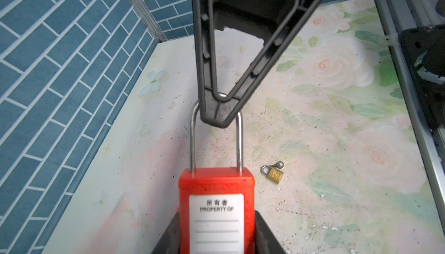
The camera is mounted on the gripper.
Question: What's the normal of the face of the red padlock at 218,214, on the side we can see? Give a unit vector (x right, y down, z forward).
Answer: [0.05, -0.04, -1.00]

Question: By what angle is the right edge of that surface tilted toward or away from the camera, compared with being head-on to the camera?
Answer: 1 deg away

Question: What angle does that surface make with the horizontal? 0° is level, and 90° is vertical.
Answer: 35 deg

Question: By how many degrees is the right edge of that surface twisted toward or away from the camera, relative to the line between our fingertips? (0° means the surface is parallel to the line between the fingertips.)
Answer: 0 deg

